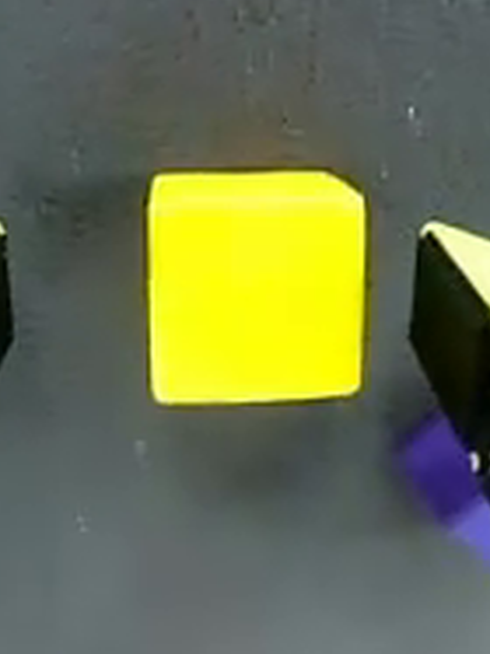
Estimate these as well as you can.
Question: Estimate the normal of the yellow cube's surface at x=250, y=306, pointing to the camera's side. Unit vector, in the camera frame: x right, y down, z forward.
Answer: x=0.10, y=0.33, z=-0.94

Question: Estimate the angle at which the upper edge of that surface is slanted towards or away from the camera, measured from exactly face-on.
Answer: Towards the camera by 18°.

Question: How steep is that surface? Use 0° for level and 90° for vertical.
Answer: 1°.

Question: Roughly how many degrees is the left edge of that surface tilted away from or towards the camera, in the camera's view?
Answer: Towards the camera by 7°.

